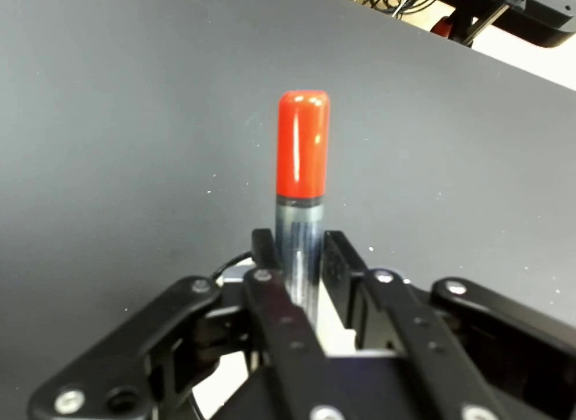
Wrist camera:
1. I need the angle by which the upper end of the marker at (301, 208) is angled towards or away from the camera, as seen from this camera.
Towards the camera by 13 deg
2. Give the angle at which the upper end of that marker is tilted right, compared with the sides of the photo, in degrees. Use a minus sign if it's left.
1
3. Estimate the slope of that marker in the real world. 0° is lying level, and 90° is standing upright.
30 deg
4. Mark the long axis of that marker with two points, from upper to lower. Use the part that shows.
(302, 90) and (300, 324)
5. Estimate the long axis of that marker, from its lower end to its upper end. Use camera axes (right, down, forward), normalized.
(0.00, -0.98, -0.22)
